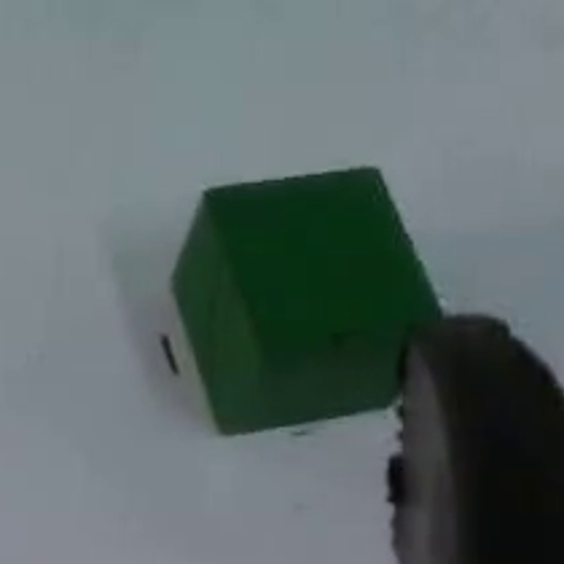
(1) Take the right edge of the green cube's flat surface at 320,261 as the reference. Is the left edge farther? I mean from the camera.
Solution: no
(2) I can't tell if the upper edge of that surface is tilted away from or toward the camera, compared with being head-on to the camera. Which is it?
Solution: away from the camera
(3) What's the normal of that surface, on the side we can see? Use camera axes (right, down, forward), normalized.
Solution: [0.18, -0.50, -0.84]
